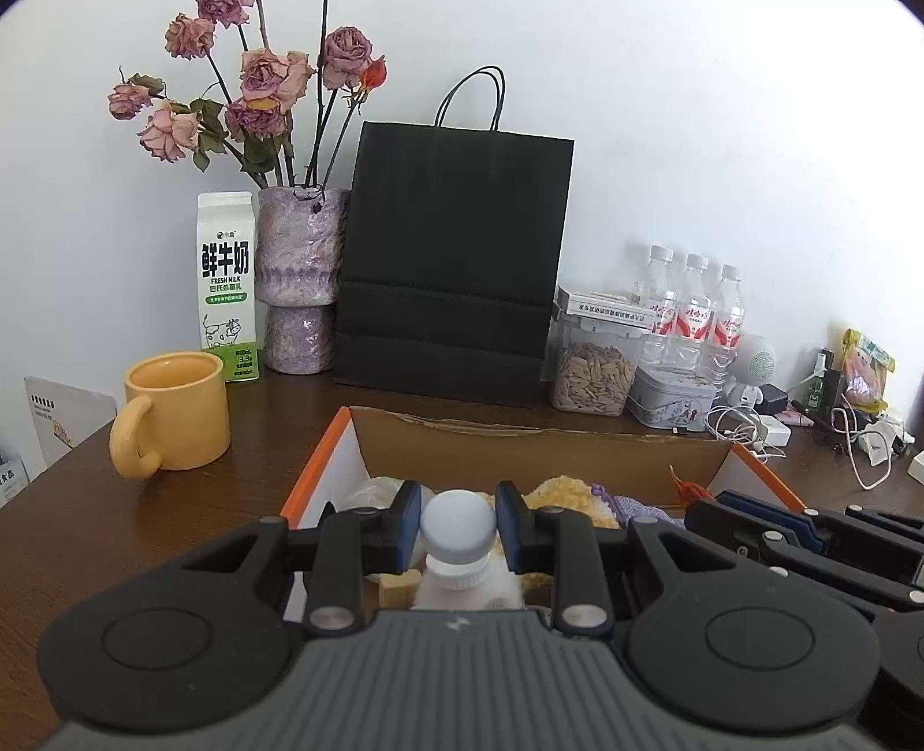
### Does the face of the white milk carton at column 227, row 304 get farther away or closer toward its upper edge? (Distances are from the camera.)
closer

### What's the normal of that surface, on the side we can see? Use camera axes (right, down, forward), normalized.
[0.58, 0.32, -0.75]

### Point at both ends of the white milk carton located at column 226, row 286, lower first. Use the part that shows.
column 232, row 382 and column 226, row 191

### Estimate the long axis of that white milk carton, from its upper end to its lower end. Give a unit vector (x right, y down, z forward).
[-0.07, 0.94, 0.32]

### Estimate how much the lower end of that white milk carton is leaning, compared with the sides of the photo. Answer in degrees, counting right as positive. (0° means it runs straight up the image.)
2

